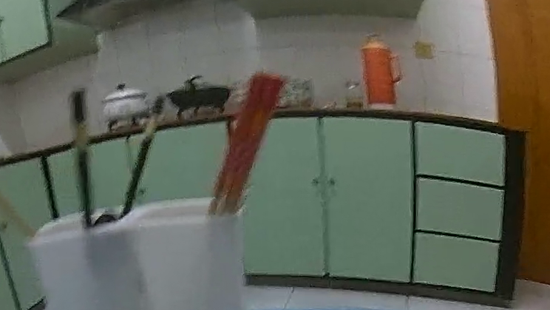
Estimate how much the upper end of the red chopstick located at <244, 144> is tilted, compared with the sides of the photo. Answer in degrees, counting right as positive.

20

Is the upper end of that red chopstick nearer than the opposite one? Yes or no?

yes

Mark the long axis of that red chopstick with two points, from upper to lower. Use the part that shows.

<270, 73> and <219, 217>

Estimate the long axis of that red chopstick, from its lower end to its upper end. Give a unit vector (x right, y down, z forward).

(0.34, -0.85, -0.41)

